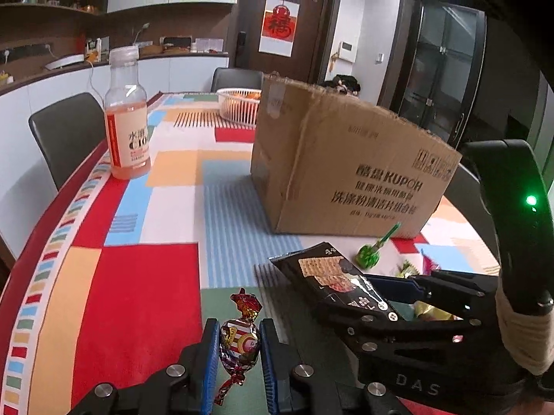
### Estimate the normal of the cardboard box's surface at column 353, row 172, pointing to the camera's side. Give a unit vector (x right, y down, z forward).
x=0.22, y=0.58, z=-0.78

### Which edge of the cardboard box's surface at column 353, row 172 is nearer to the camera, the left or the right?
The left edge.

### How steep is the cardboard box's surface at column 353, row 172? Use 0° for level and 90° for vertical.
90 deg.

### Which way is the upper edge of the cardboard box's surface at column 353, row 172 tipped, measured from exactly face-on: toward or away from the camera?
Toward the camera.

